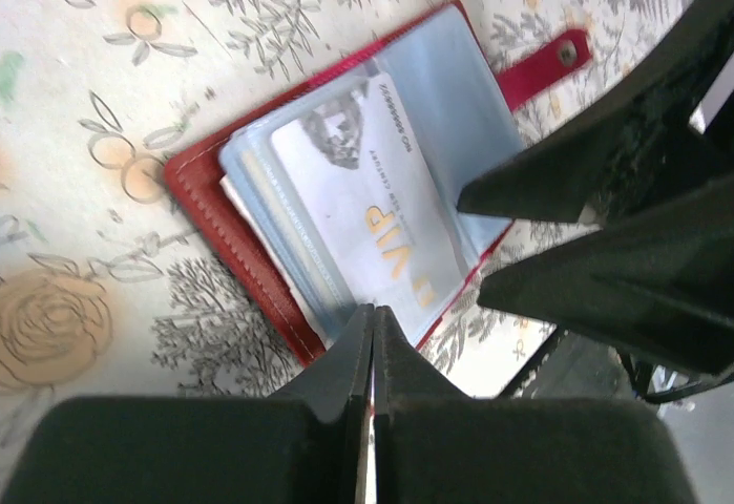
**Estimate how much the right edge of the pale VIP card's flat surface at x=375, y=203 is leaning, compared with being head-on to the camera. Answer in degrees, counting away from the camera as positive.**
42

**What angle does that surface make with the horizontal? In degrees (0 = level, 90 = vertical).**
3 deg

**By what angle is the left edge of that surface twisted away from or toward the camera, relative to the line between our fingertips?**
Toward by 42 deg

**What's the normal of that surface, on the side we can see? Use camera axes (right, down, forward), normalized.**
(0.65, -0.03, -0.76)

